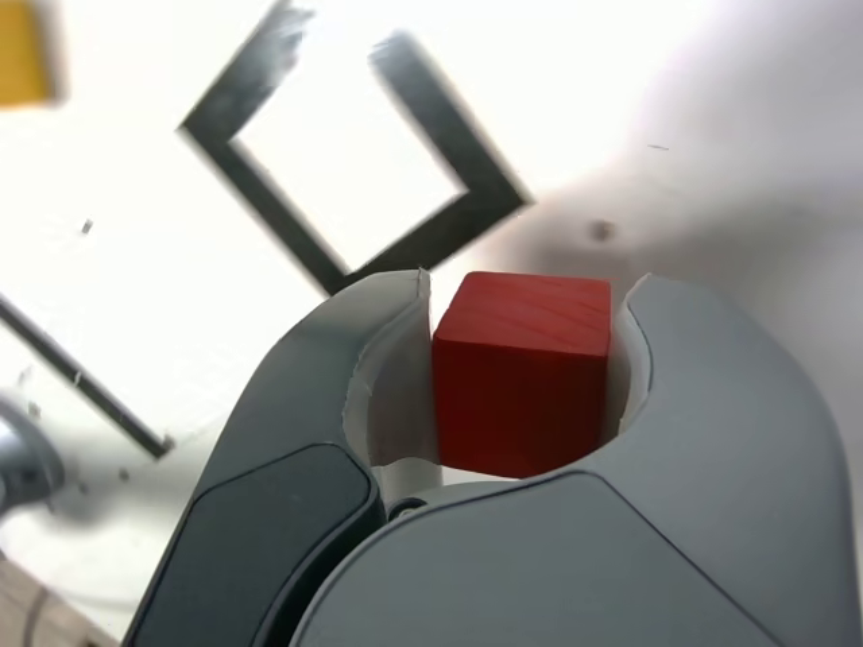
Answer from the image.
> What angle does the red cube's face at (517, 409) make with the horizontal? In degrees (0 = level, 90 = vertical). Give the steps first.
Normal (right, down, forward): x=-0.28, y=0.40, z=-0.87
Up: x=-0.25, y=0.50, z=-0.83
Result: 7°
